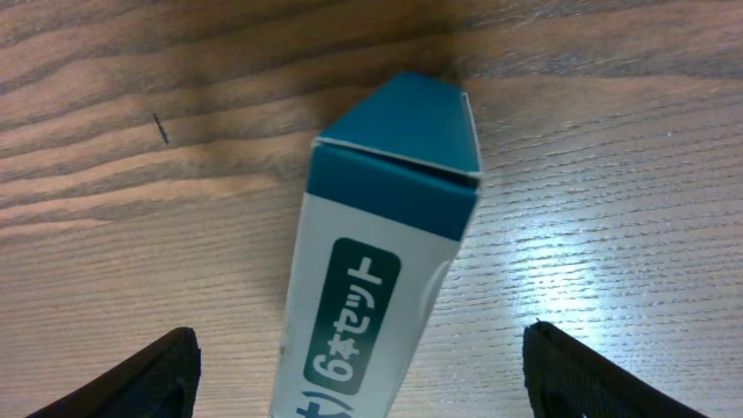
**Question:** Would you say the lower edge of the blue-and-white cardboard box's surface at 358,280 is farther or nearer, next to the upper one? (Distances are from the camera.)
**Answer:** Farther

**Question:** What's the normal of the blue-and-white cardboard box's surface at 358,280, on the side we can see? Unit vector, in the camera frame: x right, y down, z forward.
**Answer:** (-0.17, 0.44, -0.88)

